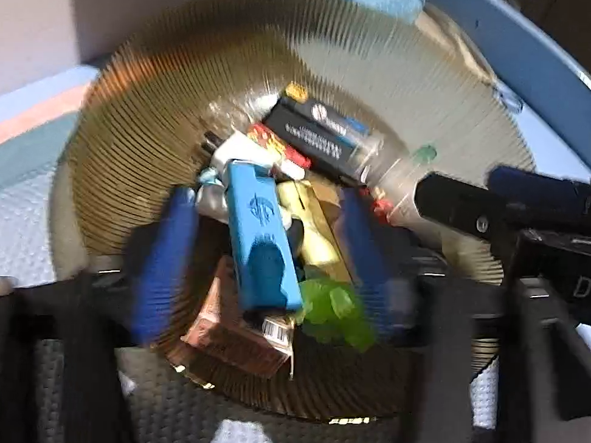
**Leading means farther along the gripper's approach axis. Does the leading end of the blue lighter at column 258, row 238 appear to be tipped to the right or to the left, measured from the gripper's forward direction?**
Left.

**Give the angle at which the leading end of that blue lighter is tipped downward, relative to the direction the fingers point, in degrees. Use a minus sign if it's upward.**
-23

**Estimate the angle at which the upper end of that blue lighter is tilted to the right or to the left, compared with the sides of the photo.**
10 deg left.

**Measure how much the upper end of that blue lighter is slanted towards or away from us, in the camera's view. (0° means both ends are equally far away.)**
32 deg away.

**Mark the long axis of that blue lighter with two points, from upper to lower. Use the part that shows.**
column 244, row 158 and column 273, row 317

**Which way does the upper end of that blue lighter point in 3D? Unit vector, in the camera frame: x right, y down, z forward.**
[-0.21, -0.83, 0.52]

